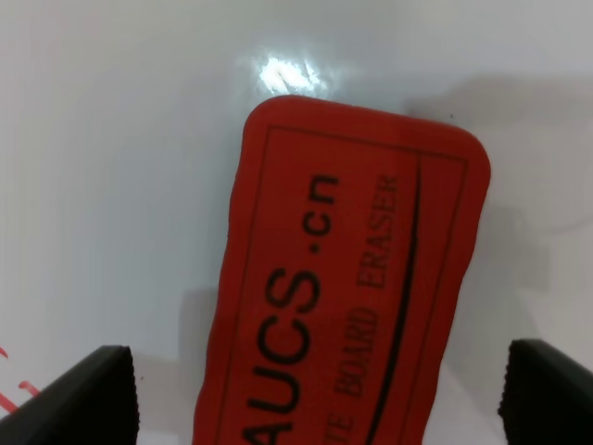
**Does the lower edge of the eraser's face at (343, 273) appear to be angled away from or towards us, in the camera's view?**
Away from us

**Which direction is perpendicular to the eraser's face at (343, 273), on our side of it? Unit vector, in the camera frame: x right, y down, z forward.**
x=-0.09, y=0.17, z=-0.98

